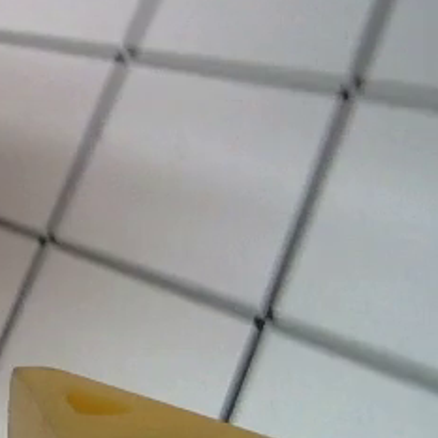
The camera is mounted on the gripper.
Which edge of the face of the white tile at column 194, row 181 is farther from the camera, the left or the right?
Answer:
Left
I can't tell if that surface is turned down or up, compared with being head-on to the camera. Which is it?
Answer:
Up
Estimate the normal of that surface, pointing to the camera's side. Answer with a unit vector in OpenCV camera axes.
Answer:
(-0.24, -0.31, -0.92)
